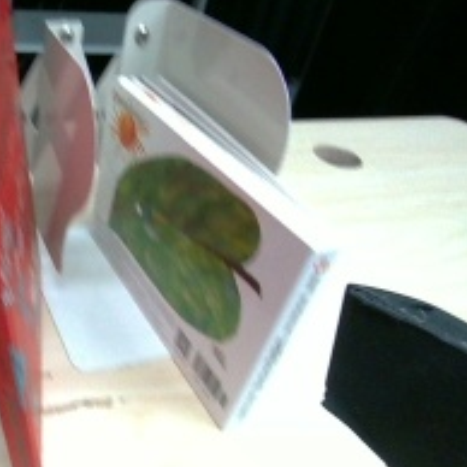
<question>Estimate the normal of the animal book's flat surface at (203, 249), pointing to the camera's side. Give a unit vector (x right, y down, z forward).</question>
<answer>[-0.78, 0.15, -0.61]</answer>
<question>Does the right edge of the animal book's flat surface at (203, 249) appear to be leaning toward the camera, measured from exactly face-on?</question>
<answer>yes</answer>
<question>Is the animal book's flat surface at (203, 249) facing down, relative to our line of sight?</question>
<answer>yes</answer>
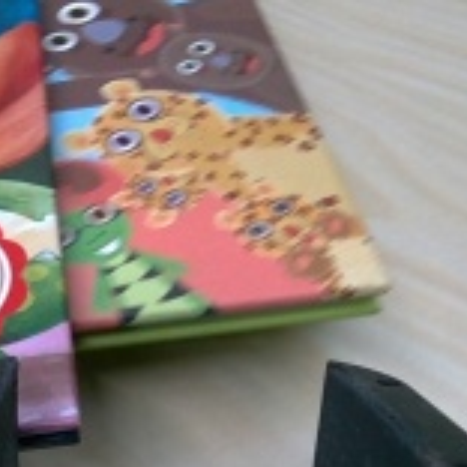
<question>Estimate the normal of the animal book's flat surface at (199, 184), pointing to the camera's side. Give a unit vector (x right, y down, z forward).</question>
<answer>[0.10, -0.71, -0.70]</answer>
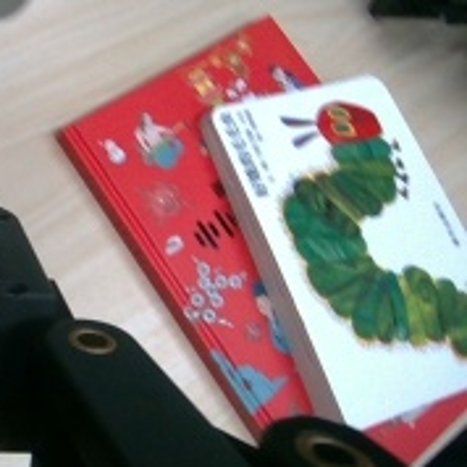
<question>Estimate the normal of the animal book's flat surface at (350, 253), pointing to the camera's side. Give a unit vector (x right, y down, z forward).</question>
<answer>[0.61, -0.25, -0.75]</answer>
